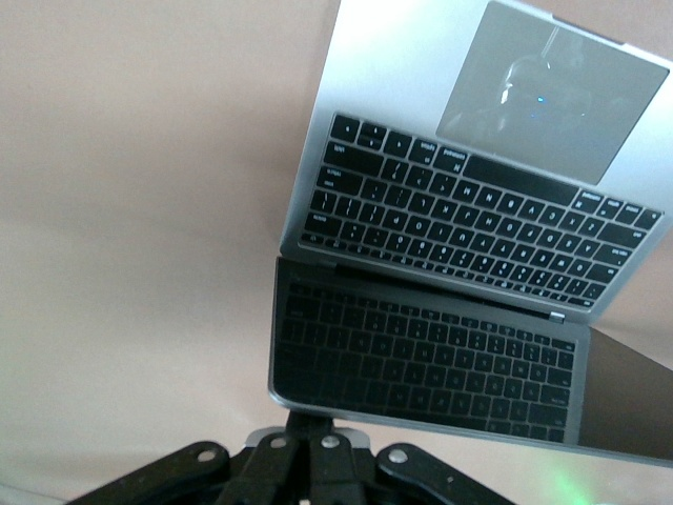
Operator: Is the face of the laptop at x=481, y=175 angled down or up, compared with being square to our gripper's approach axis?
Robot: down
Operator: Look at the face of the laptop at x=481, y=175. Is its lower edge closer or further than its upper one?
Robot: further
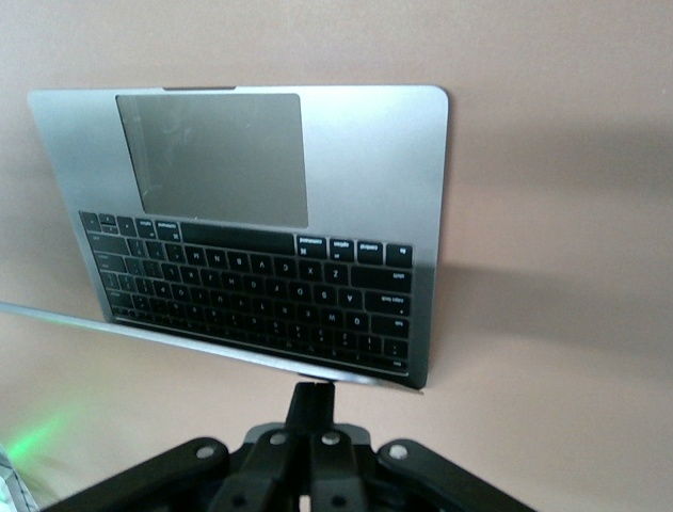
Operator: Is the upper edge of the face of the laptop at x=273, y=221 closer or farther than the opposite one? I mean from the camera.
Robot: closer
